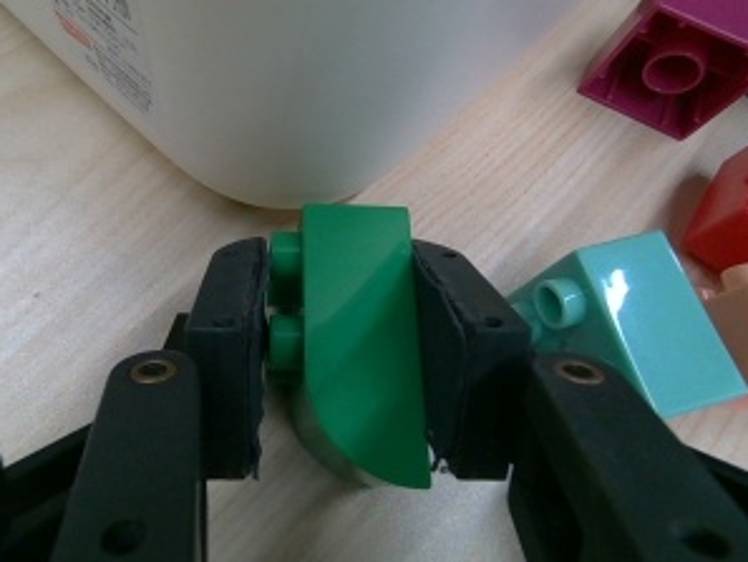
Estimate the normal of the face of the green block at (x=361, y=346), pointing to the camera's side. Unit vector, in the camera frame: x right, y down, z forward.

x=0.25, y=-0.38, z=-0.89

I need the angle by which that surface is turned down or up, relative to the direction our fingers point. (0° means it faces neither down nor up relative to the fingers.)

42° up.

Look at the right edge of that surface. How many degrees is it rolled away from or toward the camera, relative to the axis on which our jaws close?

6° away.

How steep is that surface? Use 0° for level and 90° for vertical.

3°.

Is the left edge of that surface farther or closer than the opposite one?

Closer.

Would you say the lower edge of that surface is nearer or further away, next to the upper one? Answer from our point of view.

Nearer.

